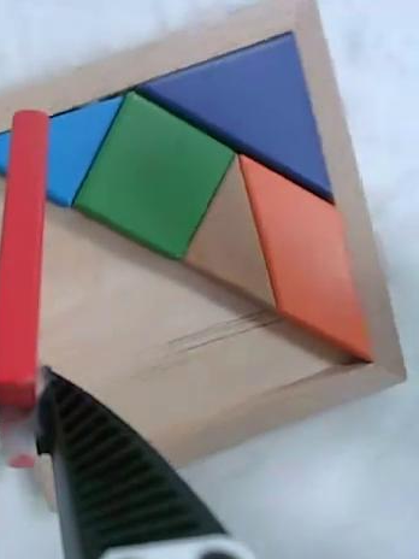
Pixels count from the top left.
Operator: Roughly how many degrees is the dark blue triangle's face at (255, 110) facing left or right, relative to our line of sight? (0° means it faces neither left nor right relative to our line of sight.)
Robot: 24° right.
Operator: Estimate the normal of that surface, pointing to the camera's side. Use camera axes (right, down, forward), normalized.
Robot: [0.34, 0.25, -0.91]
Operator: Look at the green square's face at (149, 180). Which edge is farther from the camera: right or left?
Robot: The right edge.
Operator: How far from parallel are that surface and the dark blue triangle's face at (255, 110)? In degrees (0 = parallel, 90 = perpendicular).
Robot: 5°.
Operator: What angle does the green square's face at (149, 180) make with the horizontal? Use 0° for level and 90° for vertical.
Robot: 3°.
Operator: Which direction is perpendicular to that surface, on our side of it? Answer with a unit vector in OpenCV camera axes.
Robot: [0.37, 0.18, -0.91]
